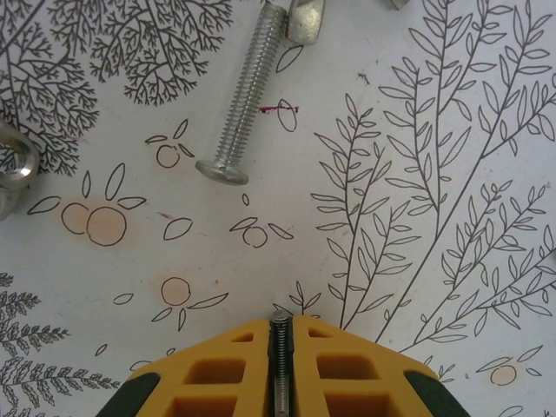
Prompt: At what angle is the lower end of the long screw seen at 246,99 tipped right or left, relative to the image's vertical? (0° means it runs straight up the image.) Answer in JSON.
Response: {"direction": "left", "degrees": 17}

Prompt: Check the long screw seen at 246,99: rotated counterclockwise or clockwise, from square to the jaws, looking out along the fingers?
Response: Clockwise

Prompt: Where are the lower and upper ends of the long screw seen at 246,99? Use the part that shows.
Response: 221,182 and 276,5

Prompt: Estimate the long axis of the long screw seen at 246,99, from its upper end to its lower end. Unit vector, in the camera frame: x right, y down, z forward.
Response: x=-0.33, y=0.92, z=0.22

